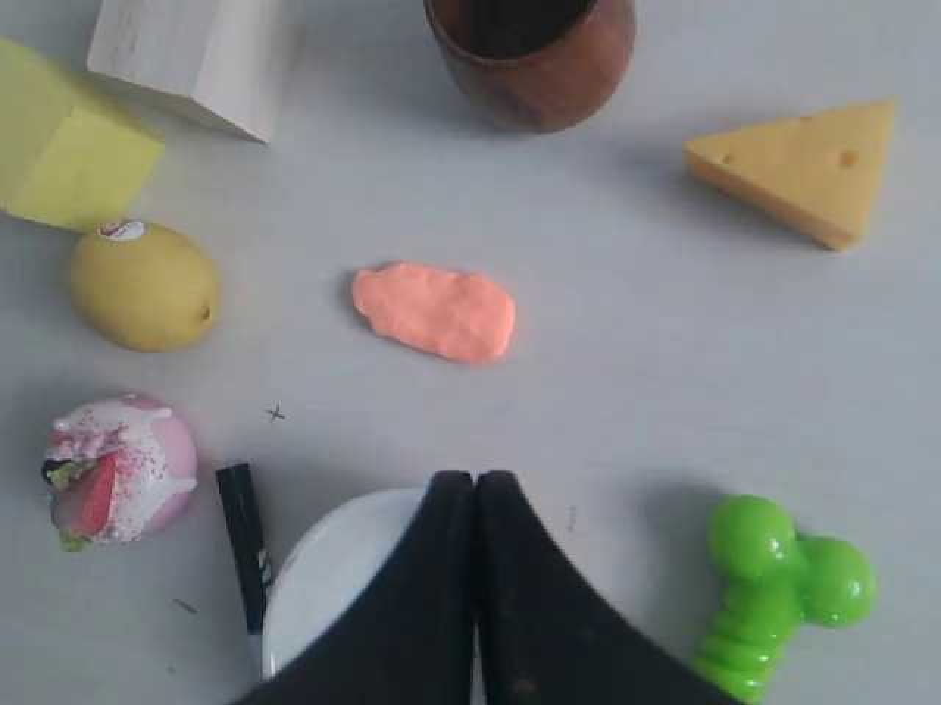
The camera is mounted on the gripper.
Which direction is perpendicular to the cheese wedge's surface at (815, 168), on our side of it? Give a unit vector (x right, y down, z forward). [-0.29, -0.05, -0.96]
